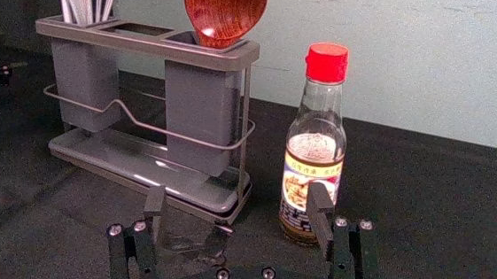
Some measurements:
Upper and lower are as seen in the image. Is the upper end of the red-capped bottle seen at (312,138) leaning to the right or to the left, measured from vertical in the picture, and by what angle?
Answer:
14 deg right
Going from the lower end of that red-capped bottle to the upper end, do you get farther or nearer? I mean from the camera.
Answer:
nearer
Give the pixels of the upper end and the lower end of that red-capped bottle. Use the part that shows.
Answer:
(336,44) and (286,237)
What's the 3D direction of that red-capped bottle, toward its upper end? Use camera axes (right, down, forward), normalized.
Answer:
x=0.14, y=-0.80, z=-0.58
